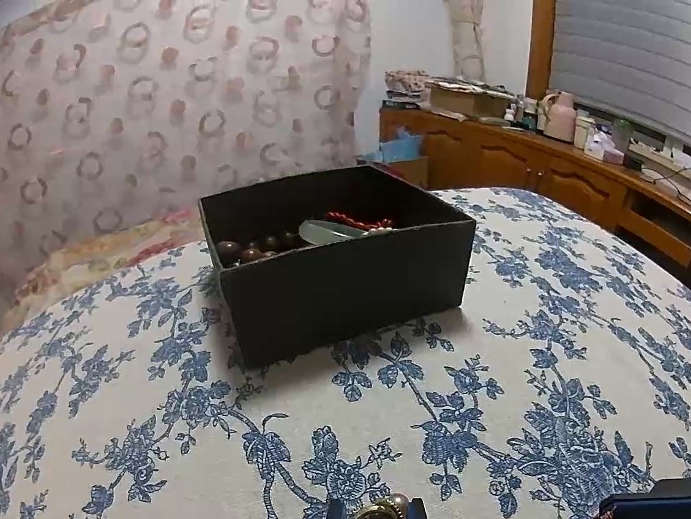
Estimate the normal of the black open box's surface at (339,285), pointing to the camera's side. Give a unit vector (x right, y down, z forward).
[0.39, 0.43, -0.81]
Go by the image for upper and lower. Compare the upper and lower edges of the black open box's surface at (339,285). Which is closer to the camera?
The upper edge.
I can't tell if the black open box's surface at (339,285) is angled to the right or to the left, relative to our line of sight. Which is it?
To the right.
